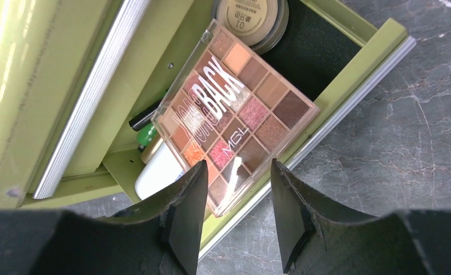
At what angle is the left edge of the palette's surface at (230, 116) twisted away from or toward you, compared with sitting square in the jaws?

away by 28 degrees

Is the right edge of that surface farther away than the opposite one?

no

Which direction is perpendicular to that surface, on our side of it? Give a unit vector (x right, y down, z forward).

x=-0.53, y=-0.08, z=-0.85

